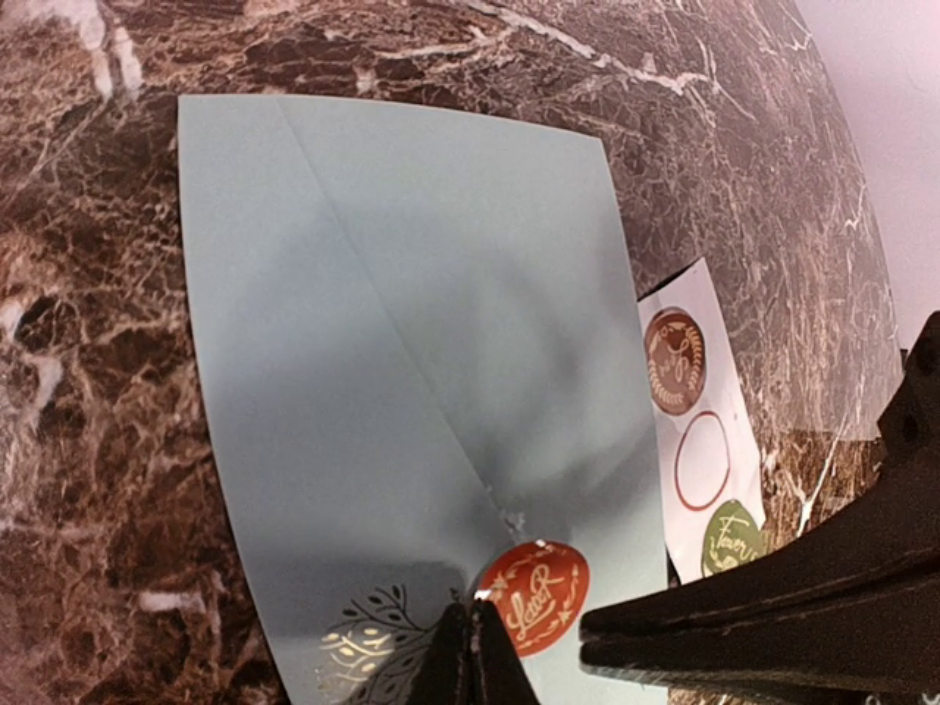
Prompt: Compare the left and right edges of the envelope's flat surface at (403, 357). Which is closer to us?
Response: left

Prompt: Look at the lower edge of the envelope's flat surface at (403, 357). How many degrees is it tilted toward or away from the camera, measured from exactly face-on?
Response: toward by 5 deg

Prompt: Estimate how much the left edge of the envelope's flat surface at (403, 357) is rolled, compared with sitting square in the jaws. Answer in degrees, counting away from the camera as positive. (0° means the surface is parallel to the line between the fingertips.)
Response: -33

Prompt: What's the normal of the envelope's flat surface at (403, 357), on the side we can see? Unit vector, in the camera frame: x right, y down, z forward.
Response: x=0.56, y=-0.09, z=-0.83

